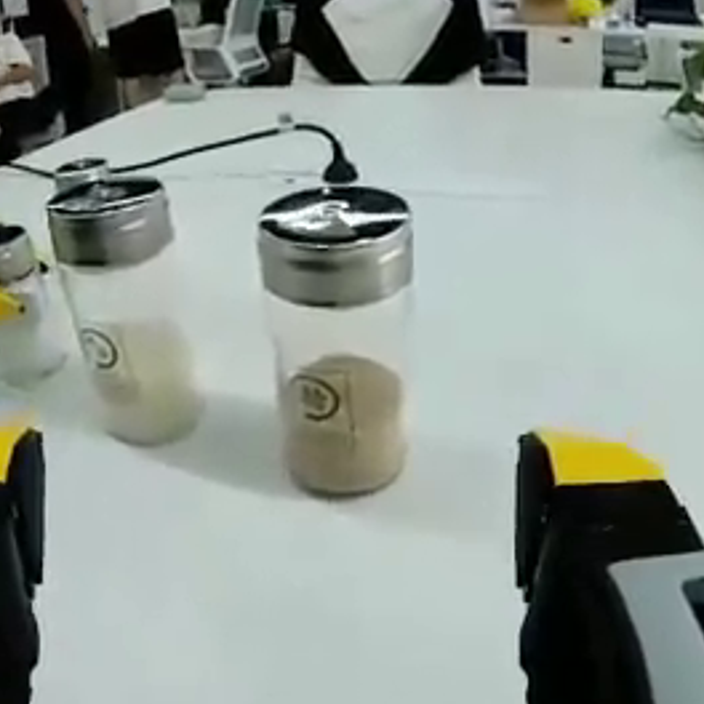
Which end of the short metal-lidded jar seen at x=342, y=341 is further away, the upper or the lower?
lower
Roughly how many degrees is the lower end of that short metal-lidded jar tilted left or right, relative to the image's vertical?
right by 2°
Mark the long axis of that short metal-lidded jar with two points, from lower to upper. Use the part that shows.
x=347, y=494 and x=334, y=187
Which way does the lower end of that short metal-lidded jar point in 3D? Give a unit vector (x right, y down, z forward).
[0.03, 0.83, 0.56]
